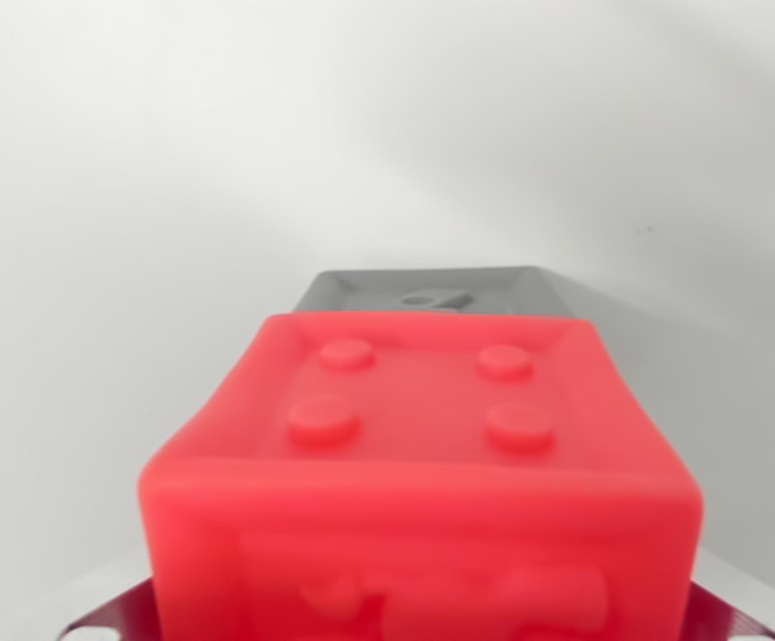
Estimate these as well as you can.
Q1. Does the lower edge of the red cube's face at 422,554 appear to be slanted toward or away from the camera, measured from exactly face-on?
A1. Away

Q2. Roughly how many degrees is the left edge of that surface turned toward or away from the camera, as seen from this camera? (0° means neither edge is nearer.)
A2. 1 deg away

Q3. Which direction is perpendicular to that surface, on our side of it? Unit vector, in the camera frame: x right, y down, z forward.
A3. (-0.07, 0.32, -0.94)

